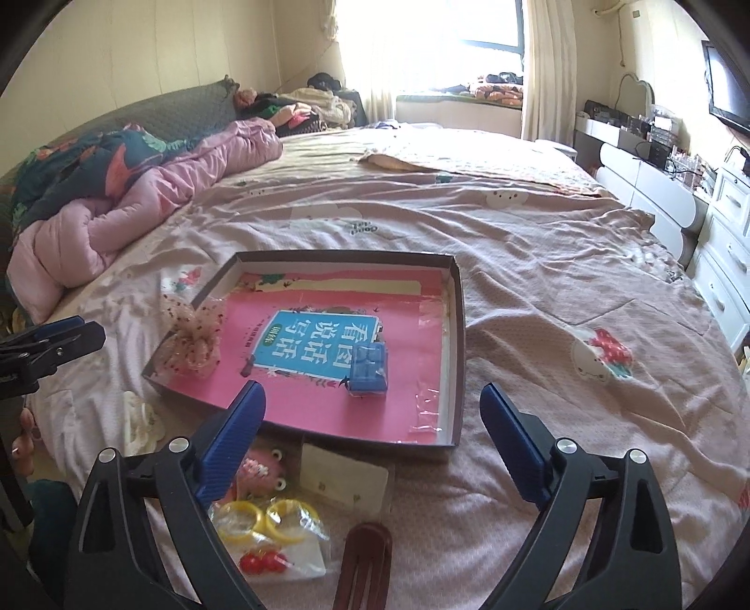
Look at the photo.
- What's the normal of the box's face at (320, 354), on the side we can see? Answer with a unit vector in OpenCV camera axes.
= (-0.06, -0.74, -0.67)
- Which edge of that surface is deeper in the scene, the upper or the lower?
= upper
